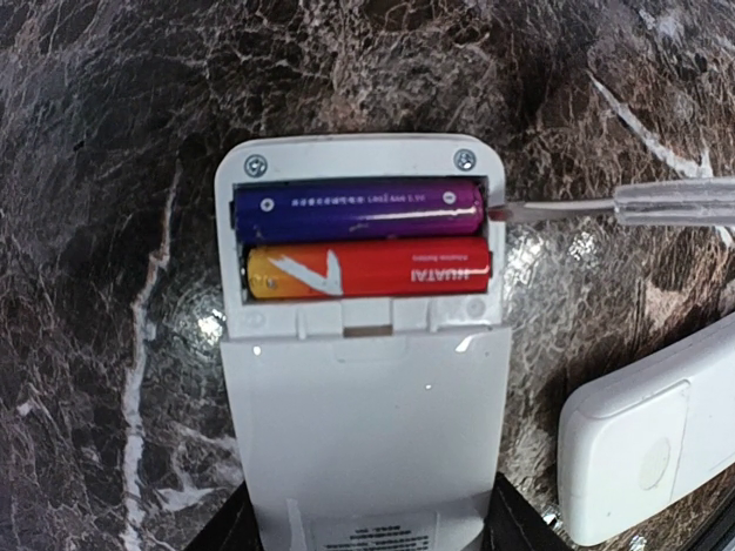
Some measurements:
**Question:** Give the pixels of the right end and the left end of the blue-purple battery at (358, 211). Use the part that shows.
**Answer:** (483, 207) and (234, 219)

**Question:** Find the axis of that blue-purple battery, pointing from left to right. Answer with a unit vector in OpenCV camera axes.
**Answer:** [1.00, -0.06, 0.08]

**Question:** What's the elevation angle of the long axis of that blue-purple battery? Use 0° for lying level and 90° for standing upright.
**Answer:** 2°

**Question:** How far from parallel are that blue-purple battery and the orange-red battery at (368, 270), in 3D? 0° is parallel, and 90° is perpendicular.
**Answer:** 2°

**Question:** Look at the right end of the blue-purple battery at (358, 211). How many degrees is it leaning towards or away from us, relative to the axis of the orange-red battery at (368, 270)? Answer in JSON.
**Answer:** {"direction": "away", "degrees": 2}

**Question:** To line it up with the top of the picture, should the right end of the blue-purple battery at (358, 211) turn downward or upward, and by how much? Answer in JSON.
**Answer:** {"turn": "down", "degrees": 3}

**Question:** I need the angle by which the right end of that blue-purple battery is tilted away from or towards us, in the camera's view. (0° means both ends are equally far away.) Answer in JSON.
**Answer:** {"direction": "away", "degrees": 4}

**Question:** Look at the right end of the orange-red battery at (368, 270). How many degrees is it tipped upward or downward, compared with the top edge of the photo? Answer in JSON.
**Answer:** {"direction": "up", "degrees": 2}

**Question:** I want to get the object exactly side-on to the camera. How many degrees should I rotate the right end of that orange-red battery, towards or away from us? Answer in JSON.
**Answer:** {"turn": "towards", "degrees": 4}

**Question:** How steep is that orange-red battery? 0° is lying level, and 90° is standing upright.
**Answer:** 0°

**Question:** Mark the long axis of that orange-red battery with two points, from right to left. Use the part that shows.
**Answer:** (490, 265) and (247, 275)

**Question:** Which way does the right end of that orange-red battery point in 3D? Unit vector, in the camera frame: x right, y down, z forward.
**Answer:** [1.00, -0.04, 0.05]

